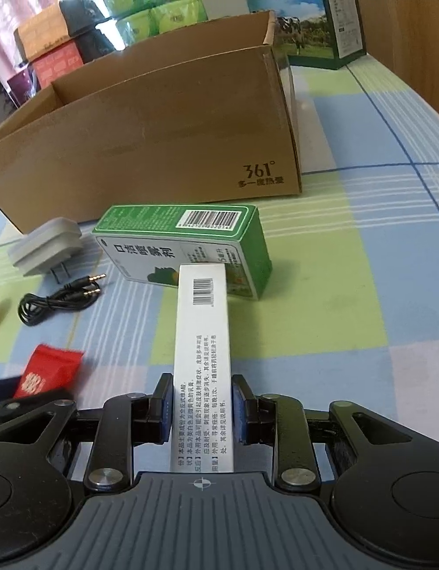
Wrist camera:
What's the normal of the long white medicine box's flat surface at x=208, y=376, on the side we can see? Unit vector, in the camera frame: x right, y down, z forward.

x=-0.04, y=-0.62, z=-0.78

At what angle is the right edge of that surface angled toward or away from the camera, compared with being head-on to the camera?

toward the camera by 4°

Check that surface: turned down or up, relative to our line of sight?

up

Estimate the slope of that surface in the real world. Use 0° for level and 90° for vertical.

13°

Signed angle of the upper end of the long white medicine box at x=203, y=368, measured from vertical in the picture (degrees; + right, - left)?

-1

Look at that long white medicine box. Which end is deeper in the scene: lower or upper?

the upper end

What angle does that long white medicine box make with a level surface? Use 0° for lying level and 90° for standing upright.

2°

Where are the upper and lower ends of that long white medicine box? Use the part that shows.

x=201, y=263 and x=204, y=473

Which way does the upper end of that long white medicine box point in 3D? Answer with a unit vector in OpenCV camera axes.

x=-0.04, y=-0.77, z=0.63

